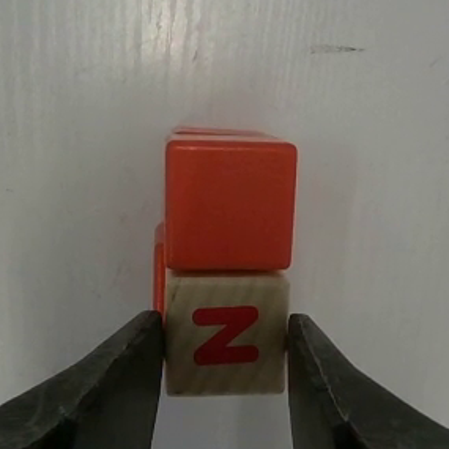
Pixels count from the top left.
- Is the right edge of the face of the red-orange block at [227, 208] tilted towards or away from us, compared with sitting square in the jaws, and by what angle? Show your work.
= Normal (right, down, forward): (0.08, 0.18, -0.98)
Line between the fingertips: (1.00, 0.00, -0.04)
Result: 7° away
